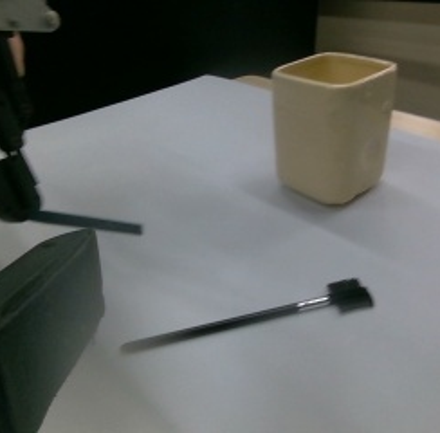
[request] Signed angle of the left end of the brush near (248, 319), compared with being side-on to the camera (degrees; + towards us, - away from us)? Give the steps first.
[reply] Ends: left (121, 350); right (370, 289)
Axis, right to left (right, down, forward): (-0.98, 0.20, -0.07)
Result: 5
